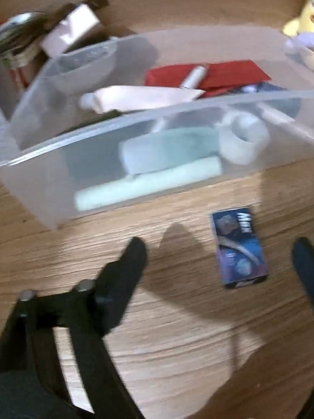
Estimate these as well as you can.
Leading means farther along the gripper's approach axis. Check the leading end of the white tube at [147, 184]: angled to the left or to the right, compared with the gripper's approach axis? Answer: Right.
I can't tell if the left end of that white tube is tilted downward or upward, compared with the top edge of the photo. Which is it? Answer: Down.
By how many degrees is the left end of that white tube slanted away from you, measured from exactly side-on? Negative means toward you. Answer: 3
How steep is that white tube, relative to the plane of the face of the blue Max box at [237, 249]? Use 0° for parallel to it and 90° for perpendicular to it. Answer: 2°.
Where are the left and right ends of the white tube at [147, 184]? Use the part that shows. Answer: [74, 203] and [222, 166]
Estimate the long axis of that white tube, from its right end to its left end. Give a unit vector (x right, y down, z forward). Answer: x=-0.97, y=0.25, z=0.03
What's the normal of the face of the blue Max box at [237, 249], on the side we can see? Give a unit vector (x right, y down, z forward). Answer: x=-0.18, y=-0.48, z=-0.86
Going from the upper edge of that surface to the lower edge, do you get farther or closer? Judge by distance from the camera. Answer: Closer.
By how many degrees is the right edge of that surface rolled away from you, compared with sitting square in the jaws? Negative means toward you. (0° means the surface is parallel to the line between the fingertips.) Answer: 2
